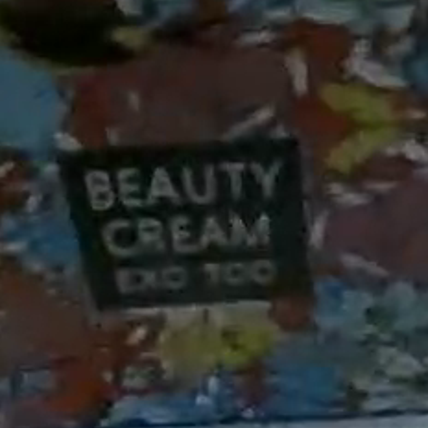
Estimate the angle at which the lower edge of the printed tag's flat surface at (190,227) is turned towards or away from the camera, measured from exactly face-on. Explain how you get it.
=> Normal (right, down, forward): (-0.02, 0.69, -0.72)
Result: 45 degrees away from the camera.
